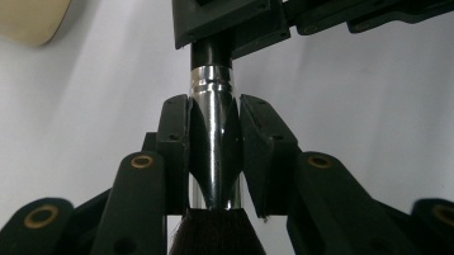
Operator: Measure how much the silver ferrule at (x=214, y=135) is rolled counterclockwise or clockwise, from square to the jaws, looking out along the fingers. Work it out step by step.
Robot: Ends: upper (x=211, y=66); lower (x=218, y=208)
Axis, lower to upper (right, down, forward): [-0.05, -1.00, 0.05]
Fingers: [-0.14, -0.38, 0.91]
Result: CCW by 2 deg
